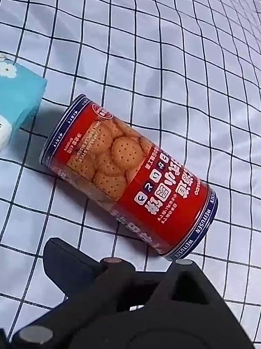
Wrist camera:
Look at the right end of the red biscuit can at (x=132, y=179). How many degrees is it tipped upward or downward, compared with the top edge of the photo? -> 37 degrees downward.
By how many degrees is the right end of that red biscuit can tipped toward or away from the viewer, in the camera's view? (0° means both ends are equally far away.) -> 5 degrees away from the viewer.
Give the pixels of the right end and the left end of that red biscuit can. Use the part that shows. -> (x=203, y=237) and (x=56, y=125)
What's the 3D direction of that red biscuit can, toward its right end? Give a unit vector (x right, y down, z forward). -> [0.82, 0.58, 0.06]
